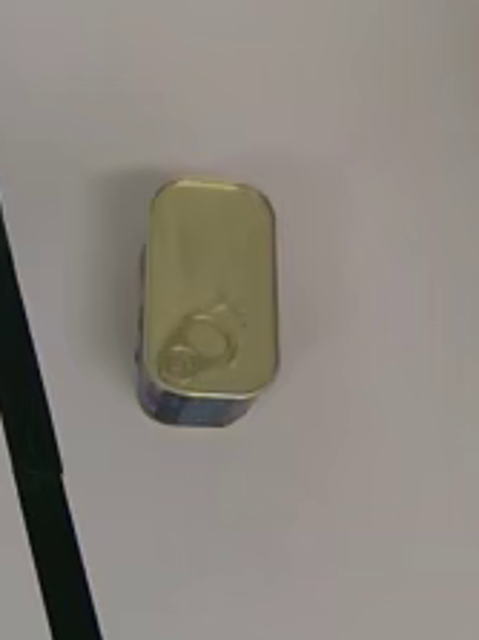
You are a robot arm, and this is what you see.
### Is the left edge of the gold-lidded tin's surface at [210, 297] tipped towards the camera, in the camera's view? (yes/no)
Yes.

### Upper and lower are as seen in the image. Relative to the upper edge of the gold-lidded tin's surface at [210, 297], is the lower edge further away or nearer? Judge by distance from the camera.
Nearer.

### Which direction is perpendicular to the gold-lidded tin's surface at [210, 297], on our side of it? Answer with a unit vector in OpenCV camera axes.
(0.19, -0.38, -0.90)

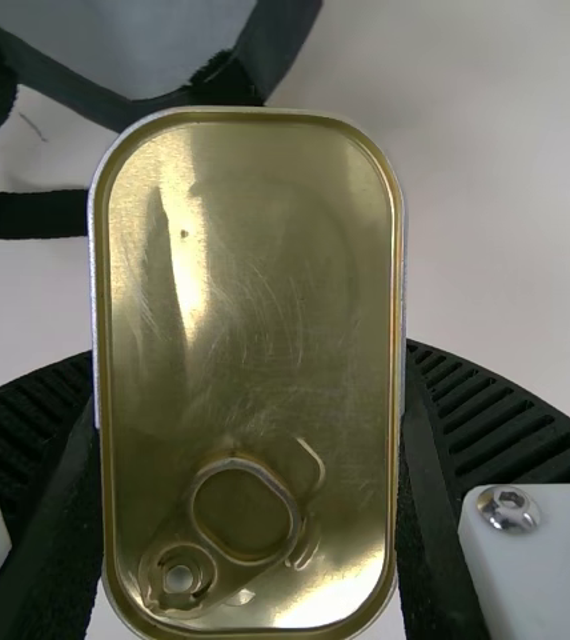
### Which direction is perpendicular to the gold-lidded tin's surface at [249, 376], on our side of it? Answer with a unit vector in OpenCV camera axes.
(0.03, 0.02, -1.00)

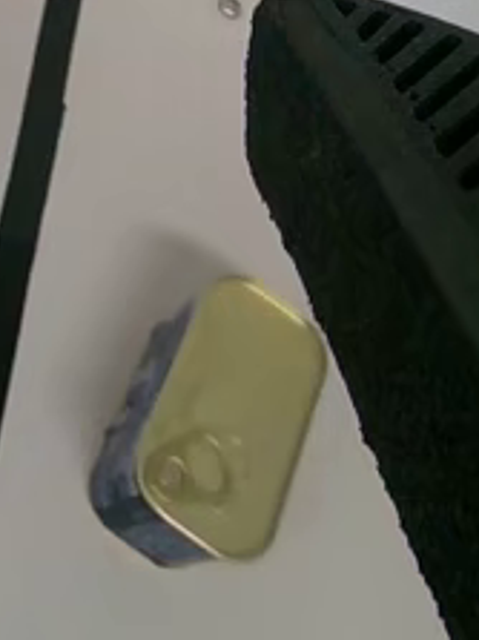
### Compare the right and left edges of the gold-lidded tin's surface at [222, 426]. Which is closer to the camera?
Left.

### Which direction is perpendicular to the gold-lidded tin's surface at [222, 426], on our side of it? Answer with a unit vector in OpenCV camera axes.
(0.50, -0.28, -0.82)

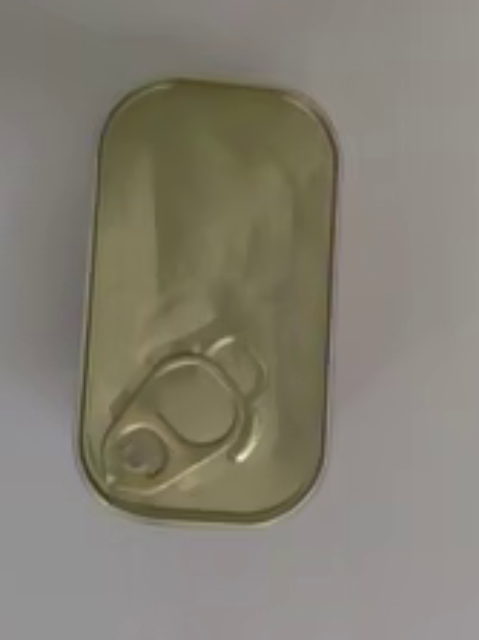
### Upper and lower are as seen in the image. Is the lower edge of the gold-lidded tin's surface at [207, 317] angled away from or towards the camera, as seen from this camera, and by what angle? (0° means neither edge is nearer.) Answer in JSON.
{"direction": "towards", "degrees": 6}

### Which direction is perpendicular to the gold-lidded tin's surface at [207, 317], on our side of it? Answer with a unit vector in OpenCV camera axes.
(0.08, -0.10, -0.99)

